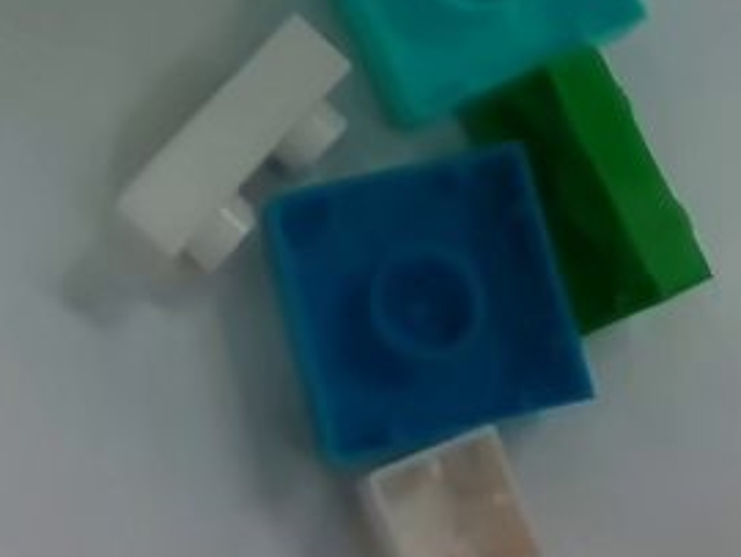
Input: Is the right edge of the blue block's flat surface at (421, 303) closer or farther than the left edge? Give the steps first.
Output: Normal (right, down, forward): [0.14, -0.12, -0.98]
Result: farther
